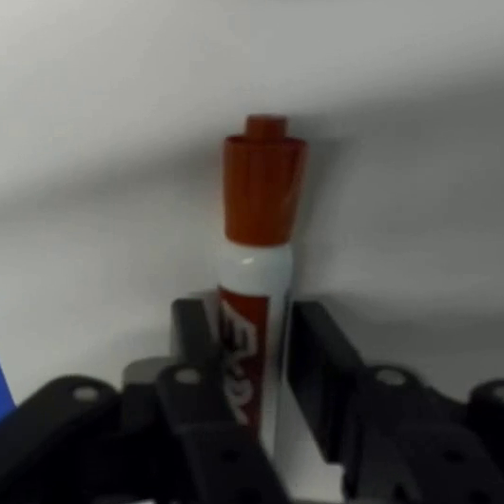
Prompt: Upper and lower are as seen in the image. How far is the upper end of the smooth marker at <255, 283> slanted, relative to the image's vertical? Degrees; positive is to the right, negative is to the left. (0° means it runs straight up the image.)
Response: 3

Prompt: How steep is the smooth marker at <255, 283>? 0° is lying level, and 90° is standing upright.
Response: 2 degrees.

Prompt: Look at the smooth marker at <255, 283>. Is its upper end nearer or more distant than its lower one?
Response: Nearer.

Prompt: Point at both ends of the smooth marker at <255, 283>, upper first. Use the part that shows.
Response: <264, 115> and <246, 452>

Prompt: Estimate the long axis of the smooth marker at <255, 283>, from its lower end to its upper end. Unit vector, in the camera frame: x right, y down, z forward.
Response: x=0.04, y=-0.95, z=-0.32

